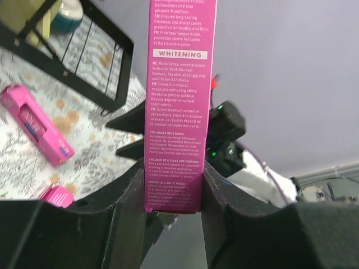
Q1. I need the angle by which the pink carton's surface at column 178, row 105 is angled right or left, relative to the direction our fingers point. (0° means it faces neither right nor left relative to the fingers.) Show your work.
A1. Normal (right, down, forward): [0.00, 0.14, -0.99]
Fingers: [-0.01, -0.76, 0.65]
Result: Left by 1 degree.

